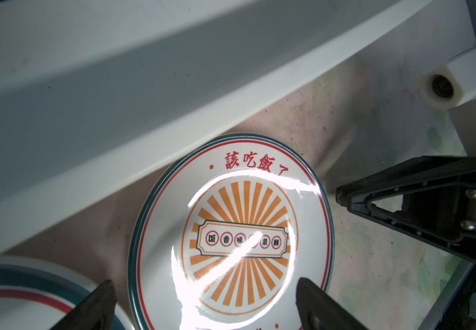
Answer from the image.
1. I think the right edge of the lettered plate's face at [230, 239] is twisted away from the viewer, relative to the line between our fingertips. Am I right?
Yes
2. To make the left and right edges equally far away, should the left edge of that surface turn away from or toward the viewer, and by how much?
Turn it 26 degrees away from the viewer
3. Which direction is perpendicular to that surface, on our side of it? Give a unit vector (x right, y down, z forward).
[0.47, -0.07, -0.88]
